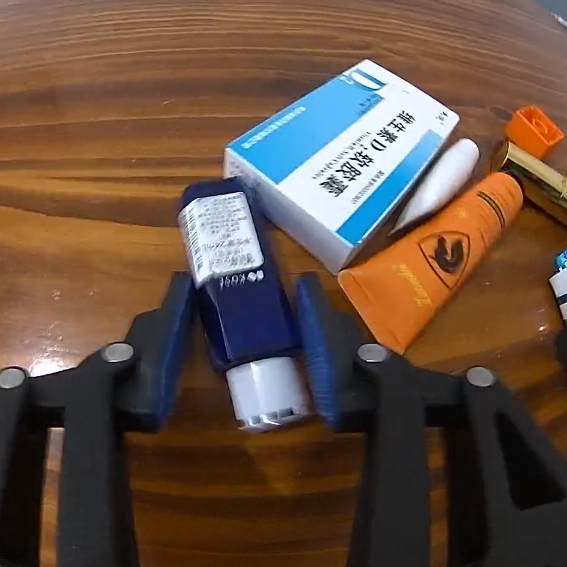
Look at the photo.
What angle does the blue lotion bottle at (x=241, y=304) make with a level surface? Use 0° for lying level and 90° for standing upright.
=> 3 degrees
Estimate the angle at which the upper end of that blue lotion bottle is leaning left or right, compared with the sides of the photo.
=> left by 16 degrees
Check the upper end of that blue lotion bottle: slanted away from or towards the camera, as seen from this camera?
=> away
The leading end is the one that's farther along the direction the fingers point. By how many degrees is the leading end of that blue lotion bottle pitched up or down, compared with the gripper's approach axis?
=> up by 40 degrees
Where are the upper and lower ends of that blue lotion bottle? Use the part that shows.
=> (x=206, y=180) and (x=279, y=426)
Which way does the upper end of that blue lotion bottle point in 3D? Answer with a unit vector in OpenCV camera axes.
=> [-0.32, -0.90, 0.29]
